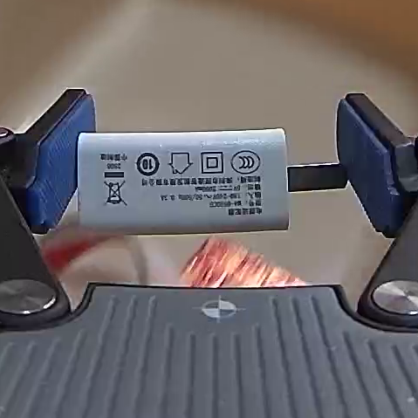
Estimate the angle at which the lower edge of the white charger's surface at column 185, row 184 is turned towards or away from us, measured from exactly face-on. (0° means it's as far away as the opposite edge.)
2 degrees away from us
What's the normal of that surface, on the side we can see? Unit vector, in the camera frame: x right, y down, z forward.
[0.01, 0.08, -1.00]
